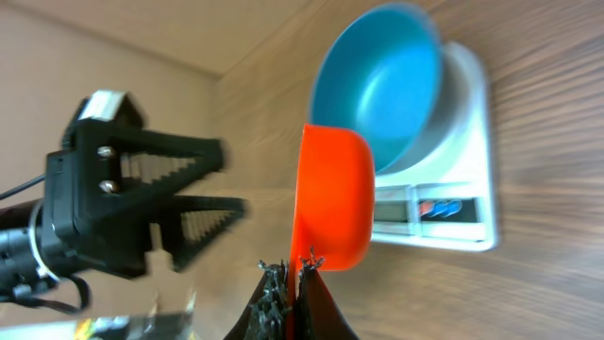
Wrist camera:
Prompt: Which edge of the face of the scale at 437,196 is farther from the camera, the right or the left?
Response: The left edge

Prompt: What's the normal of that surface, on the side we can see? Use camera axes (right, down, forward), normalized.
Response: x=-0.81, y=-0.01, z=-0.59

